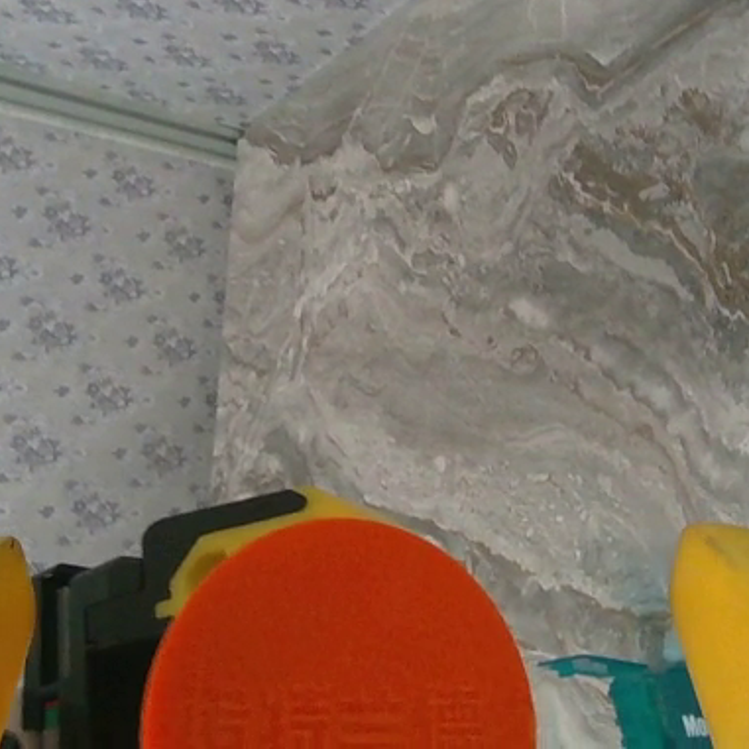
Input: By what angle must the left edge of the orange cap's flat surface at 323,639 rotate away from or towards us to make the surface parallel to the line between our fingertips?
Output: Turn it away from us by 6 degrees
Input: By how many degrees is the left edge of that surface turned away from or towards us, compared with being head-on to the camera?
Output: Towards by 4 degrees
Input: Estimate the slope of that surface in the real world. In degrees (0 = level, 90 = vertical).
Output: 65 degrees
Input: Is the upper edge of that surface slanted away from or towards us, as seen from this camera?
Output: Away
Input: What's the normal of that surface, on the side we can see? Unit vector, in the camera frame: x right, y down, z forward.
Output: (0.12, -0.51, -0.85)
